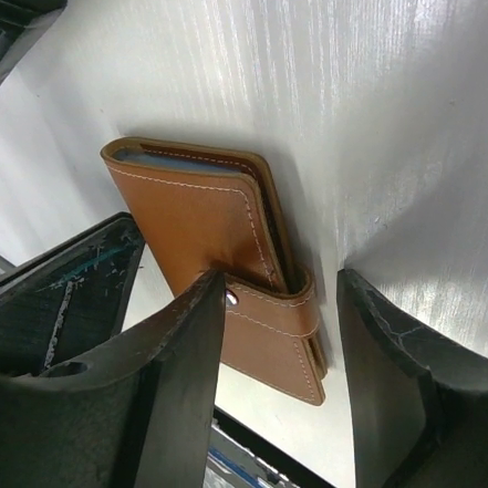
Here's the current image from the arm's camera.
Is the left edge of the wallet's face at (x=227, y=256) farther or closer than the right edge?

Farther.

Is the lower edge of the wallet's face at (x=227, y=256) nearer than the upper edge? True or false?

False.

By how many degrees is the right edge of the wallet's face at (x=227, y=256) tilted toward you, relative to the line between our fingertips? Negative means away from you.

34

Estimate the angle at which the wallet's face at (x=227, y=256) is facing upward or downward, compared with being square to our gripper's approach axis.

Up by 8 deg.

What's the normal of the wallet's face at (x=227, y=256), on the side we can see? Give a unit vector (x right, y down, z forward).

[-0.60, 0.59, -0.54]

